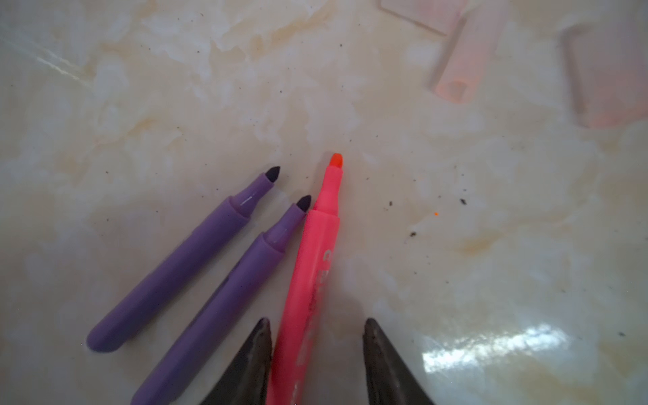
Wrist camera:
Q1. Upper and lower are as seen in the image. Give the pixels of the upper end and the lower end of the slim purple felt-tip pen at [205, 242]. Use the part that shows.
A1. [279, 167] and [95, 352]

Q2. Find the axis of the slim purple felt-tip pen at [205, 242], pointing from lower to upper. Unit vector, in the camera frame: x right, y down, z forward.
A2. (0.73, -0.68, -0.01)

